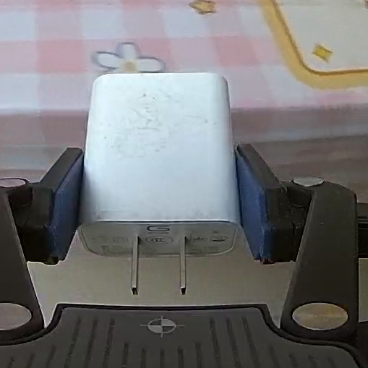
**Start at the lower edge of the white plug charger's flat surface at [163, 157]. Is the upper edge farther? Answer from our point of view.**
Yes.

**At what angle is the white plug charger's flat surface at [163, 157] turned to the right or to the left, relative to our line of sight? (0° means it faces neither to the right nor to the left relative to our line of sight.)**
3° left.

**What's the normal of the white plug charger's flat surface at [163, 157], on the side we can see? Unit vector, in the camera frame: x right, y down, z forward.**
[-0.02, -0.43, -0.90]

